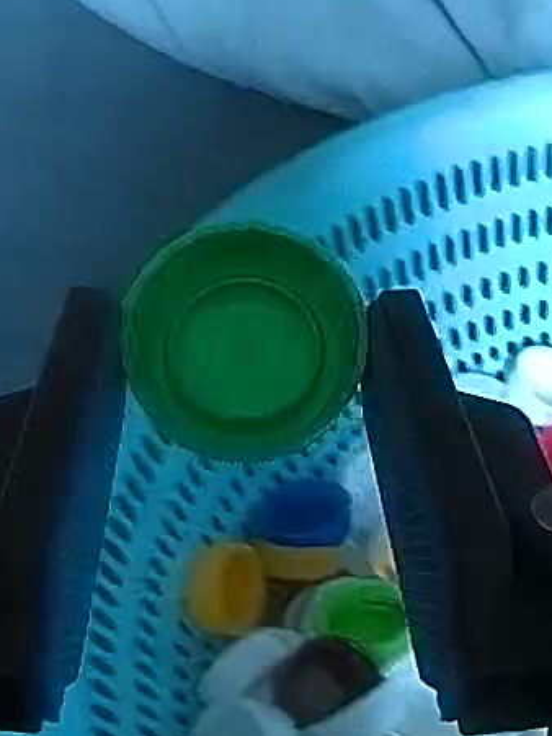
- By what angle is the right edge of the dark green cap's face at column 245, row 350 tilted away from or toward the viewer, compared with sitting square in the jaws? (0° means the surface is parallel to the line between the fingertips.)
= 4° toward.
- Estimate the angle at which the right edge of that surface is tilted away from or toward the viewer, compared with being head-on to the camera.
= 3° toward.
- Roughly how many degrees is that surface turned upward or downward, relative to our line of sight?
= 1° down.
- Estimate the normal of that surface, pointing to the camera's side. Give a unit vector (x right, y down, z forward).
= (-0.02, 0.03, -1.00)
